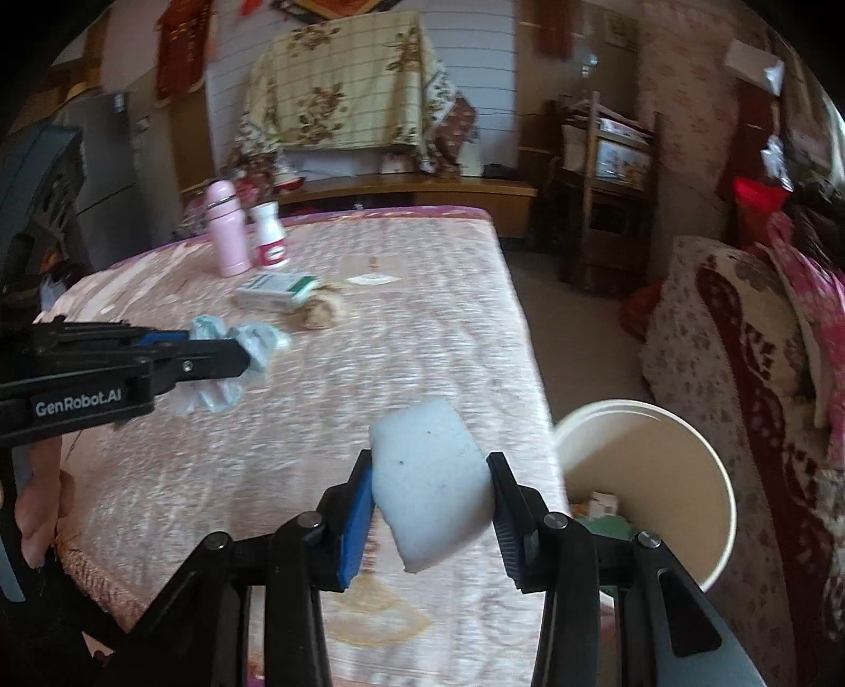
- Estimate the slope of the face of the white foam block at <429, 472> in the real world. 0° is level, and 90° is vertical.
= 2 degrees
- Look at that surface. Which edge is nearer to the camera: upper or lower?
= Lower
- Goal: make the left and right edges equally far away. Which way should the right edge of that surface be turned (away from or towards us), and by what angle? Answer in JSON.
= {"turn": "away", "degrees": 1}
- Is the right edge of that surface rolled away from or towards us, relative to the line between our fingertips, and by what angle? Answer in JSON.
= {"direction": "towards", "degrees": 1}
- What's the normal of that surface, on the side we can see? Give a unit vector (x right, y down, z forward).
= x=-0.02, y=-0.77, z=-0.63
